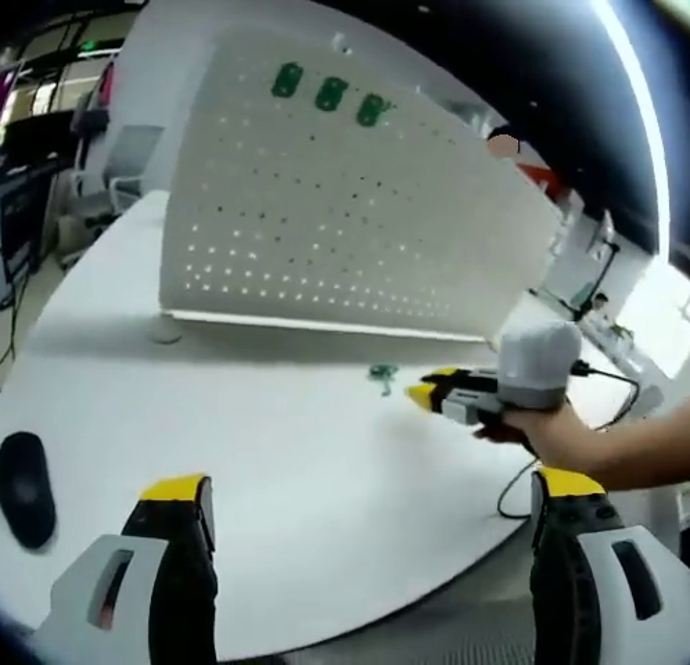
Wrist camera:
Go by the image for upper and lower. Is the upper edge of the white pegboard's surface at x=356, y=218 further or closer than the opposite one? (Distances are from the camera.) Closer.
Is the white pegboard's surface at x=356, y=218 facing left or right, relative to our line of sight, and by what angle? Right by 24 deg.
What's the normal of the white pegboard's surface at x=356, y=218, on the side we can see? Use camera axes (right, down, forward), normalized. (0.36, 0.60, -0.71)
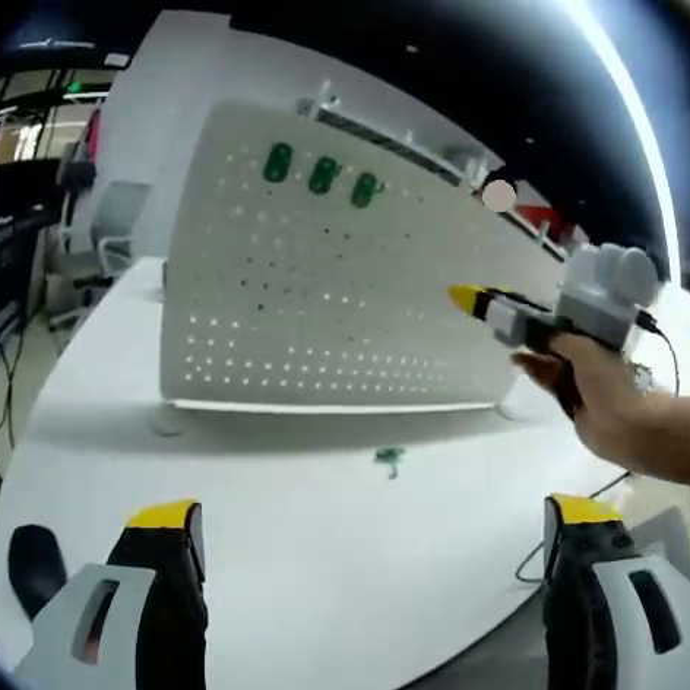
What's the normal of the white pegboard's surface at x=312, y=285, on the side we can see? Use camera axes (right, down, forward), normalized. (0.37, 0.47, -0.80)
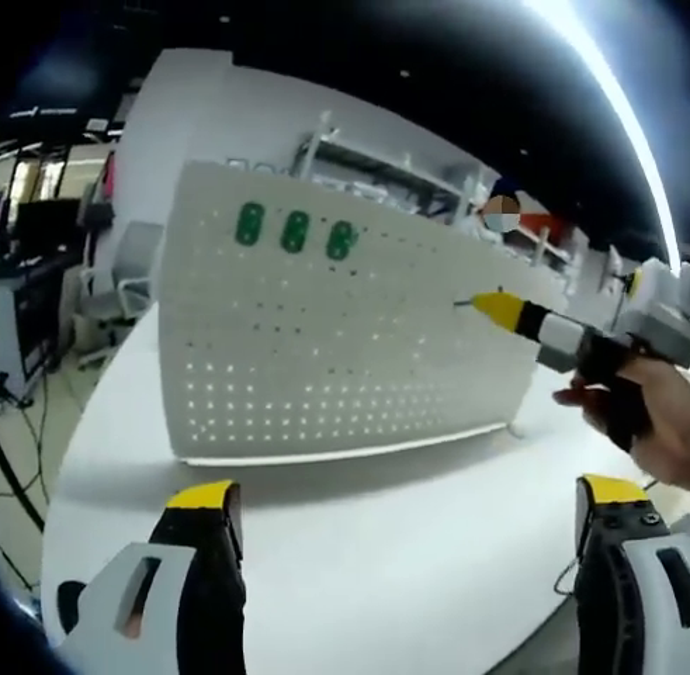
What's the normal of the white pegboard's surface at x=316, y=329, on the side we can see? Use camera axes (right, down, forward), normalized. (0.35, 0.37, -0.86)
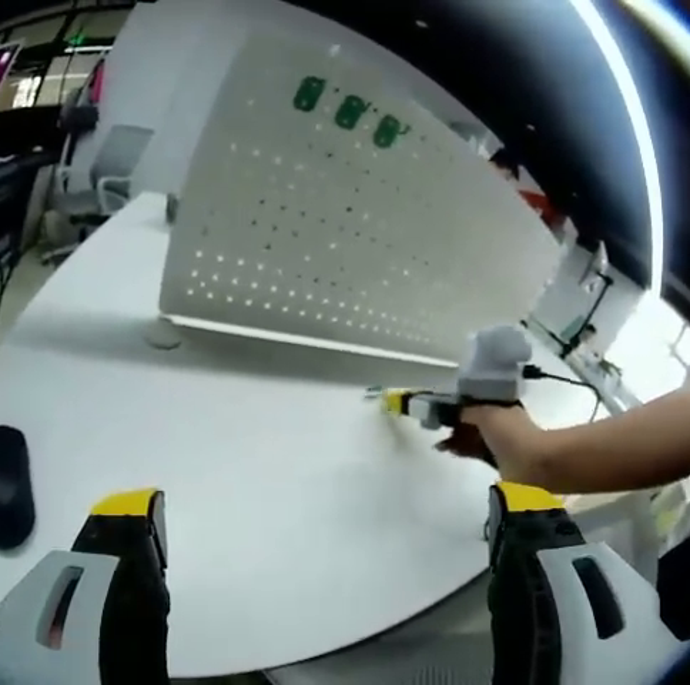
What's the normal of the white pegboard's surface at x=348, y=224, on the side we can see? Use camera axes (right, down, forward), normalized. (0.36, 0.60, -0.71)
